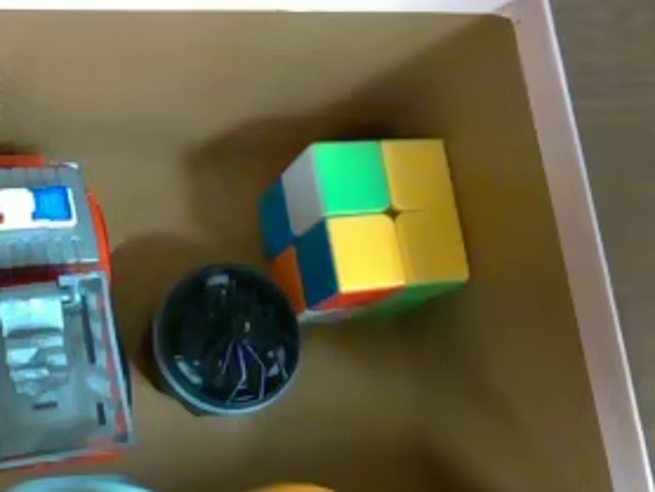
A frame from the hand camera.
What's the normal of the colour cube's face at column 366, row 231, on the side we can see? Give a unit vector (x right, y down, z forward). x=0.39, y=-0.31, z=-0.87
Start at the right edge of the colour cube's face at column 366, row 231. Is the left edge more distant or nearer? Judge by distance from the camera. Nearer
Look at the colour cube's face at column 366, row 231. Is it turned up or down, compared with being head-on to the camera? Up
